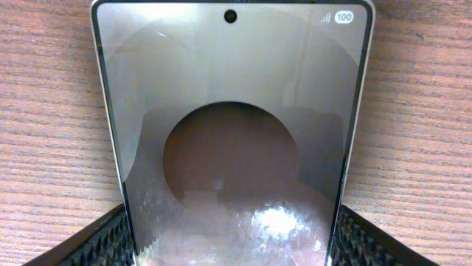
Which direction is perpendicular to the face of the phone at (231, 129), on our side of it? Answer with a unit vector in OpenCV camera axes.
[-0.02, 0.33, -0.94]
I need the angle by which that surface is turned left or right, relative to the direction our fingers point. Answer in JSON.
{"direction": "none", "degrees": 0}
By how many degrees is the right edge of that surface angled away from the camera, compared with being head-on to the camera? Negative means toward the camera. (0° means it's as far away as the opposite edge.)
-2
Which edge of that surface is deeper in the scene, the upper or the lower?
Lower
